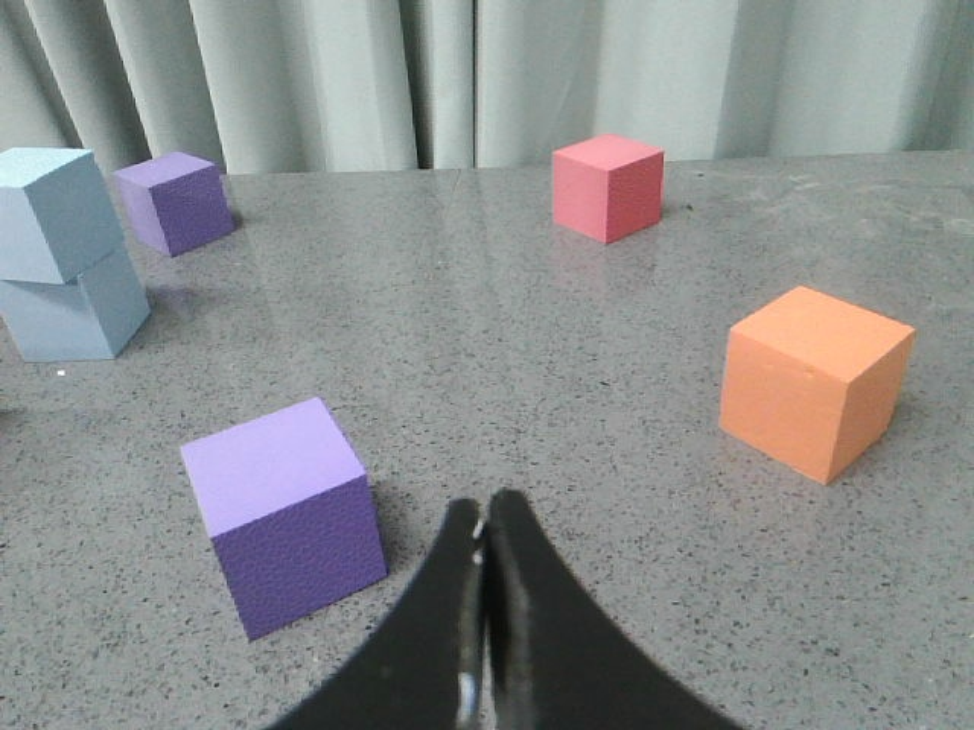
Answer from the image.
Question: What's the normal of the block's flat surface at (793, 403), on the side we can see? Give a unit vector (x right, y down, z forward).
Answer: (-0.76, 0.41, -0.50)

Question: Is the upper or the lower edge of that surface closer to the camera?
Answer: Upper

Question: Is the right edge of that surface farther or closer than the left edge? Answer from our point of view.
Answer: Closer

